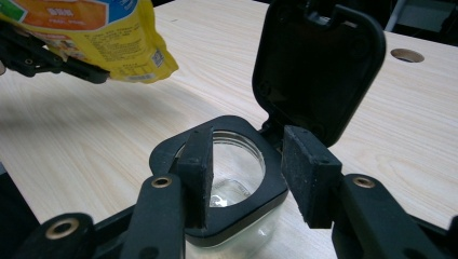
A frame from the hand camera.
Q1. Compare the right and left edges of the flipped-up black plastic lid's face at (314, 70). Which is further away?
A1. Left.

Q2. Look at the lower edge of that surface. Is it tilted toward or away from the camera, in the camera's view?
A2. Away.

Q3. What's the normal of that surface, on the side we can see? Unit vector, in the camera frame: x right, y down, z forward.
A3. x=-0.85, y=0.26, z=-0.46

